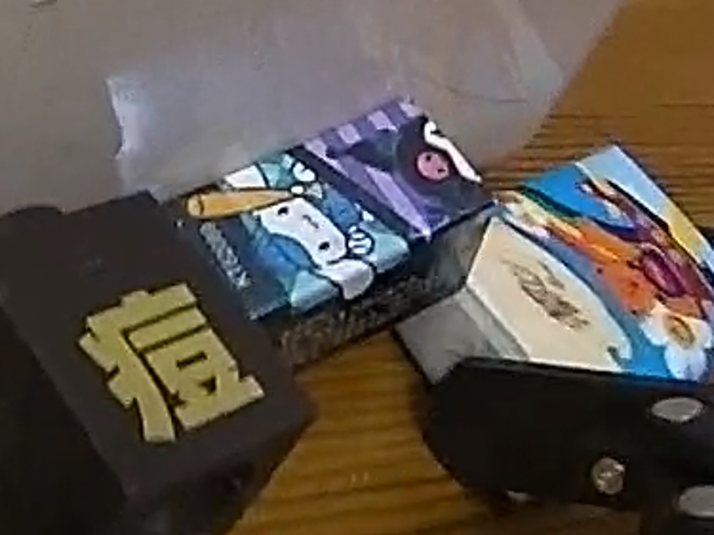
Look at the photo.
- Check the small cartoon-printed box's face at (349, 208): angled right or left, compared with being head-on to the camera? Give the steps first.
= Normal (right, down, forward): (0.31, -0.63, -0.71)
Result: Right
